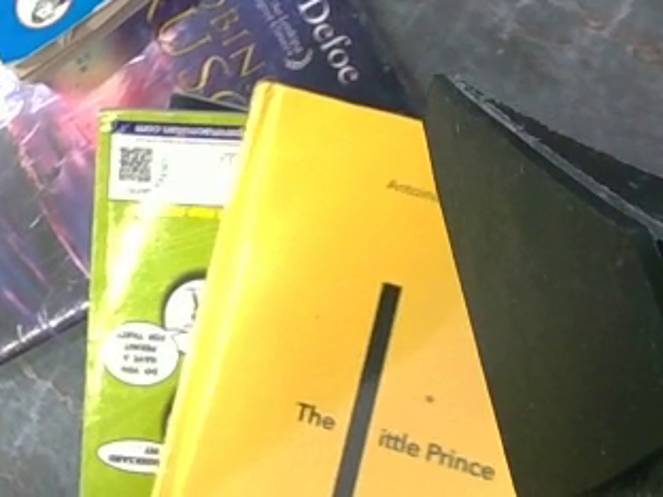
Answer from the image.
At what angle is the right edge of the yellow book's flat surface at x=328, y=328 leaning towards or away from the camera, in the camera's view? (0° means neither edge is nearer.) 0°
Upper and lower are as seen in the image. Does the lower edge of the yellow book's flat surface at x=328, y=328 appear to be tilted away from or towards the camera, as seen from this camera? away
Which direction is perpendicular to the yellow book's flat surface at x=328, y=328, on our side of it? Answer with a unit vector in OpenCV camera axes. x=0.01, y=0.17, z=-0.98
